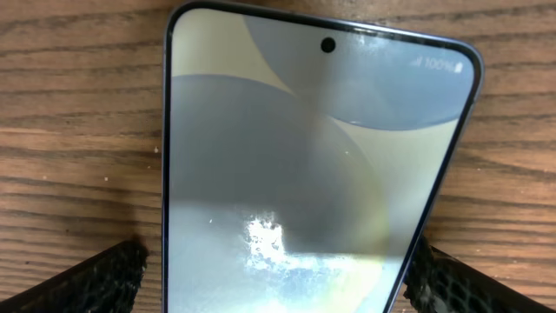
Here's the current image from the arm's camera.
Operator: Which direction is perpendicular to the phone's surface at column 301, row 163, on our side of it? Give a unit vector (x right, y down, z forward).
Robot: x=0.00, y=0.35, z=-0.94
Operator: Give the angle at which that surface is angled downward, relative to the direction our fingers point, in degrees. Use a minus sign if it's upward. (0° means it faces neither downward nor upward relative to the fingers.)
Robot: -5
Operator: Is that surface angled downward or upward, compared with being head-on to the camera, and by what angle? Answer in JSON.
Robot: {"direction": "down", "degrees": 22}
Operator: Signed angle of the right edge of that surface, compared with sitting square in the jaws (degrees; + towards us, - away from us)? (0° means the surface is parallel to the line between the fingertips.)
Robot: 0
